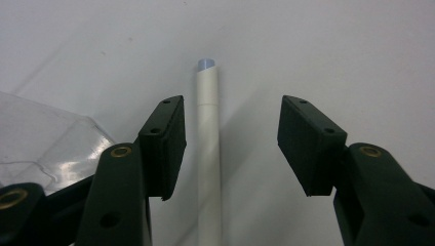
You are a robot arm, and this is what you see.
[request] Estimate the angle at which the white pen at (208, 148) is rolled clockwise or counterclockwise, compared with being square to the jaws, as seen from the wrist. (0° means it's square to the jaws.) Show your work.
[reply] Ends: upper (206, 58); lower (210, 245)
Axis, lower to upper (right, down, forward): x=-0.03, y=-0.99, z=0.12
Fingers: x=0.00, y=-0.30, z=0.95
Result: 2° counterclockwise
